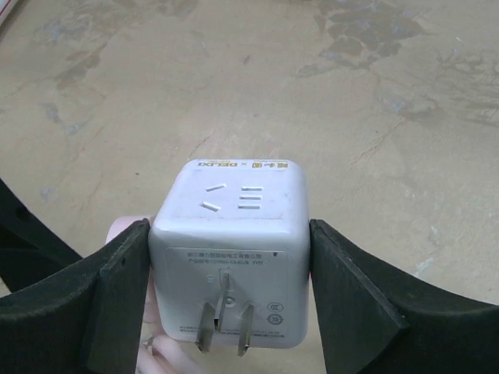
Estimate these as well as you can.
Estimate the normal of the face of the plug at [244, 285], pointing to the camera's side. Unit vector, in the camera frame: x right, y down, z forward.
(-0.09, 0.41, -0.91)
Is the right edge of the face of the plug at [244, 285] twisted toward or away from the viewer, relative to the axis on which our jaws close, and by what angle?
toward by 7 degrees
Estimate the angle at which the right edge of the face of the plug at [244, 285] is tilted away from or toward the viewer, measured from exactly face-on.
toward by 7 degrees
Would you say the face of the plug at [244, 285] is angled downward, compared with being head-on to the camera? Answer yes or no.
yes
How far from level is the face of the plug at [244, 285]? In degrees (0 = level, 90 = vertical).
44 degrees
